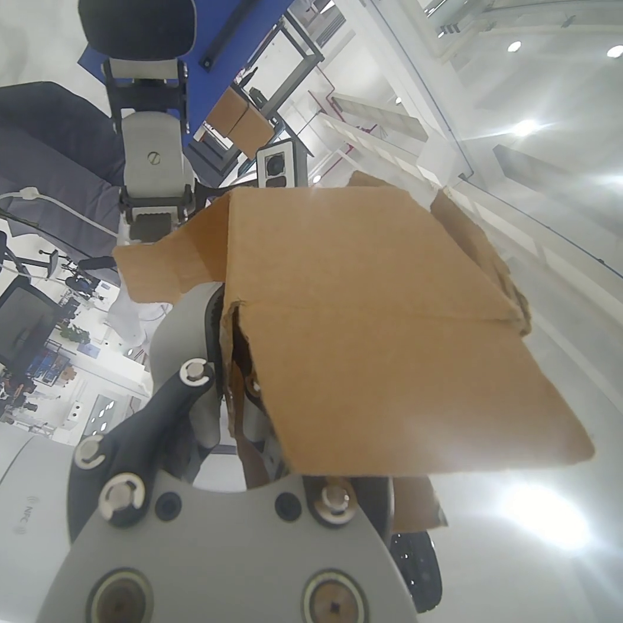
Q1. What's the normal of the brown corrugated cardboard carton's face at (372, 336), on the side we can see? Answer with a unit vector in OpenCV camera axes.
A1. (0.22, -0.56, -0.80)

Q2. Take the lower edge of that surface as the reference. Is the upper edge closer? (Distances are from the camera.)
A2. No.

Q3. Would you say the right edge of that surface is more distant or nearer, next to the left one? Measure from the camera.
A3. More distant.

